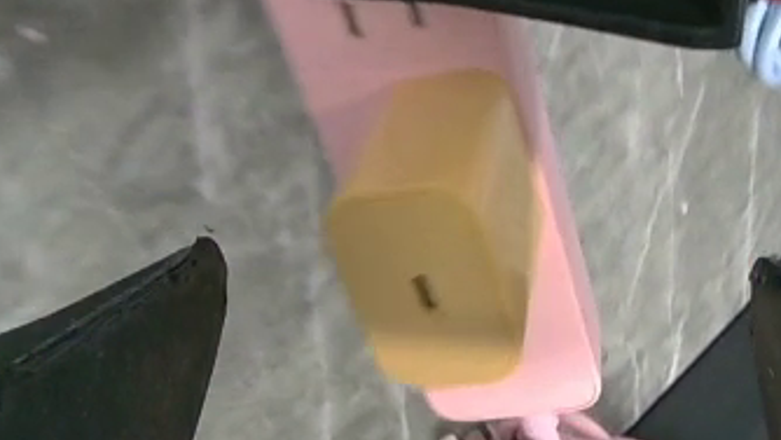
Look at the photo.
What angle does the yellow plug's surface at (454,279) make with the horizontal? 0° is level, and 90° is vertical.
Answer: 51 degrees
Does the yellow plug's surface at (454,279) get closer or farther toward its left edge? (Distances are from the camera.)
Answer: farther
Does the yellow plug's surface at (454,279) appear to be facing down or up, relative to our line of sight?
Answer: down
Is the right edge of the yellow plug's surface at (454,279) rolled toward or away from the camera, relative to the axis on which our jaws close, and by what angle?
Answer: 10 degrees toward
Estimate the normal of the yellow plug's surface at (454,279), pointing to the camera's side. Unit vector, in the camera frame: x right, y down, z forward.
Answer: [-0.31, 0.50, -0.81]
